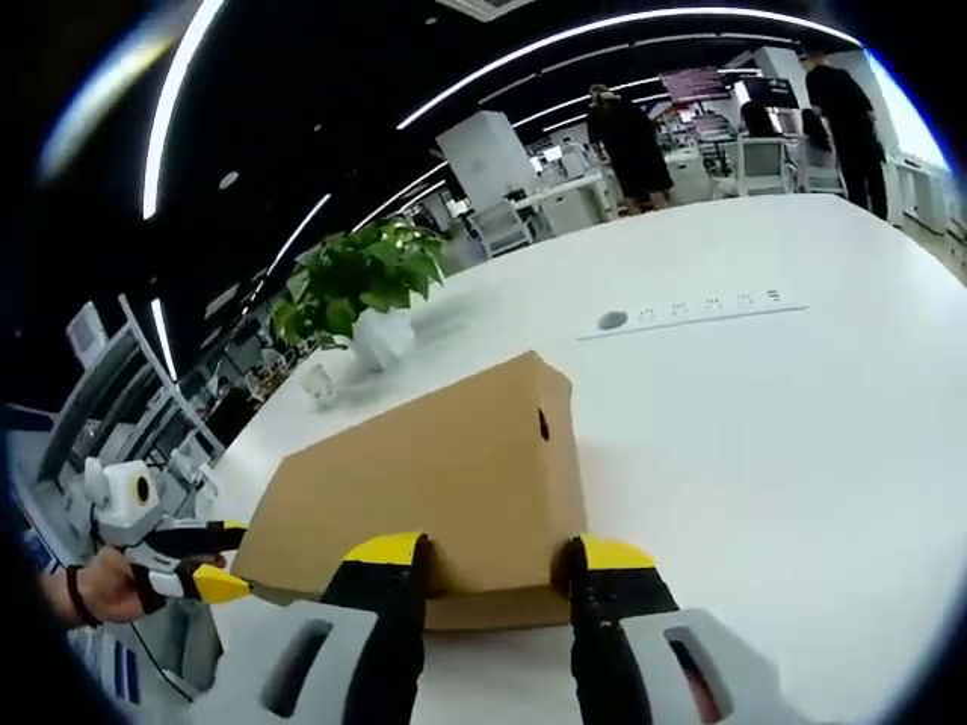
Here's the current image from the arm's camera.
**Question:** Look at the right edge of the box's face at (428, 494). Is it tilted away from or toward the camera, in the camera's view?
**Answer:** Toward

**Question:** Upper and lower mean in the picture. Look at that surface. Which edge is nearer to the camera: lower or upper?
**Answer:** Lower

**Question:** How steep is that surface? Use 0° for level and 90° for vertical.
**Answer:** 1°

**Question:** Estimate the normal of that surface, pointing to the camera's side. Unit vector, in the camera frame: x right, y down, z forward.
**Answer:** x=-0.48, y=-0.76, z=-0.43

